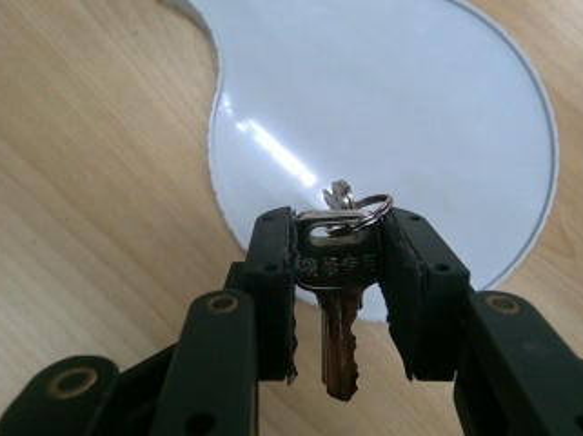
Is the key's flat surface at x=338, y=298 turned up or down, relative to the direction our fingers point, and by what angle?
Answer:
17° up.
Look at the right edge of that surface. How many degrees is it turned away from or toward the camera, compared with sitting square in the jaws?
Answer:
0°.
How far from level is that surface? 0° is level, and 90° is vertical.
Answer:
8°.
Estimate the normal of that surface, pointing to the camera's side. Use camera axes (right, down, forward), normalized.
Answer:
x=-0.03, y=0.01, z=-1.00
